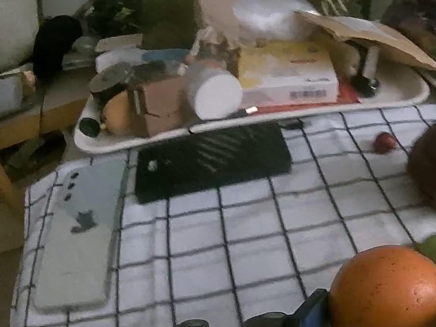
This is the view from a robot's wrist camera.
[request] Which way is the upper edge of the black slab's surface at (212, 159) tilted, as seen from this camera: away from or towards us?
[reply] away
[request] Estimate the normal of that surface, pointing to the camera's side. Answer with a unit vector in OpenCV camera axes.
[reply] [-0.11, -0.70, -0.70]
